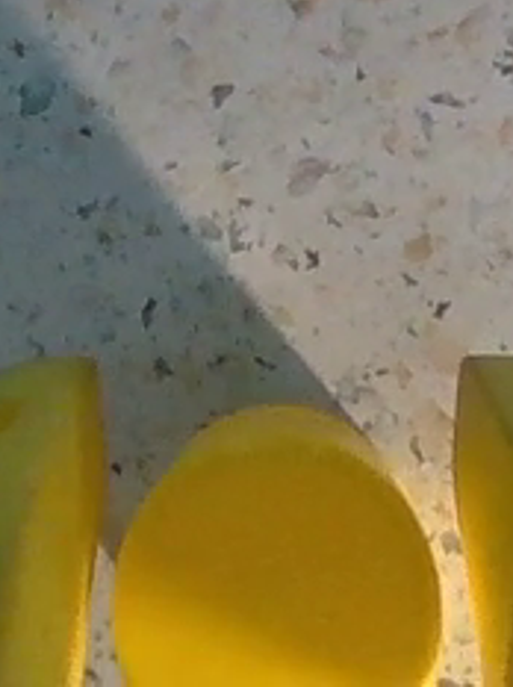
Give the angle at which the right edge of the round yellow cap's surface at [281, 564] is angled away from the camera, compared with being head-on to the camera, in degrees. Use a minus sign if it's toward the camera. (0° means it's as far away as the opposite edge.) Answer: 3
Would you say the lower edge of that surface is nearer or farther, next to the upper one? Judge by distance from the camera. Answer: Farther.
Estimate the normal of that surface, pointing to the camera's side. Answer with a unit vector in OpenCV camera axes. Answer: (0.03, 0.14, -0.99)
